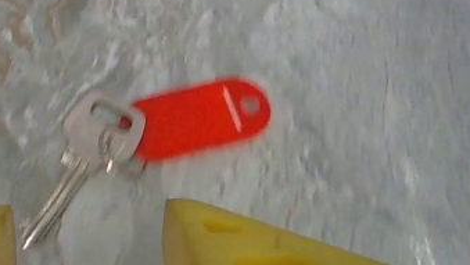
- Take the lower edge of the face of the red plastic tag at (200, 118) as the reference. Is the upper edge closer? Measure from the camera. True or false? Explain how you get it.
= Normal (right, down, forward): (0.21, -0.31, -0.93)
Result: false
